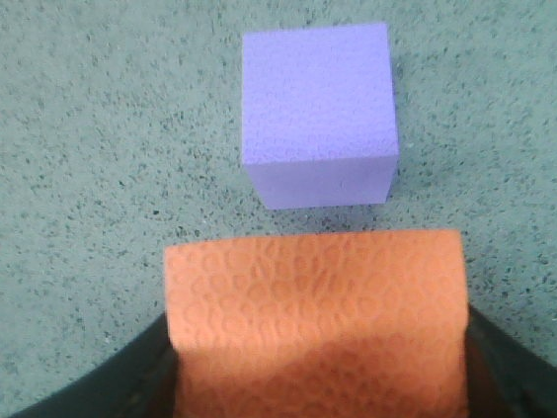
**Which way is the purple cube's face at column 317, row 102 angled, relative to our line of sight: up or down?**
up

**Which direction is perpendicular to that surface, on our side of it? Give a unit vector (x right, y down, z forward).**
(-0.15, -0.31, -0.94)

